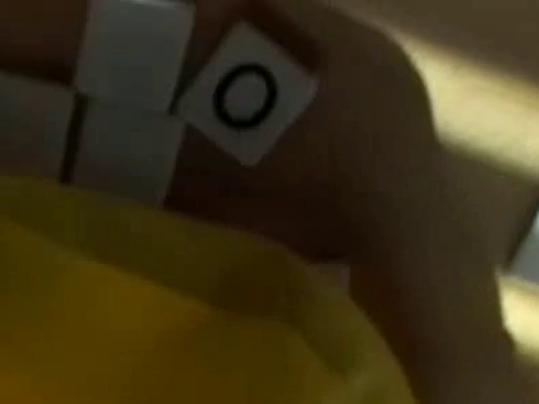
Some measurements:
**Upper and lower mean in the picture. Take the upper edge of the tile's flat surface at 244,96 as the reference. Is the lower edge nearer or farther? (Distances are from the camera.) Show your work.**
Normal (right, down, forward): [-0.01, 0.39, -0.92]
Result: farther

